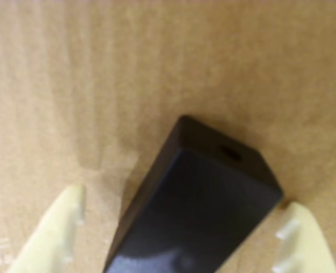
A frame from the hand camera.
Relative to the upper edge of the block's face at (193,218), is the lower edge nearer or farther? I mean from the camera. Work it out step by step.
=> Normal (right, down, forward): (-0.09, 0.46, -0.88)
Result: Farther.
